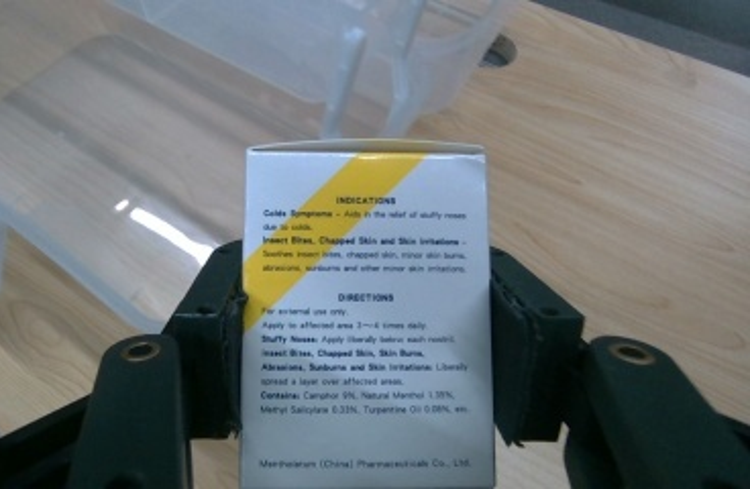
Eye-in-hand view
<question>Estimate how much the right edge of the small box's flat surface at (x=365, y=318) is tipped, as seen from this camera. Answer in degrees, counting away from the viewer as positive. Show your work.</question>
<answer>Normal (right, down, forward): [0.11, -0.15, -0.98]
Result: 5</answer>
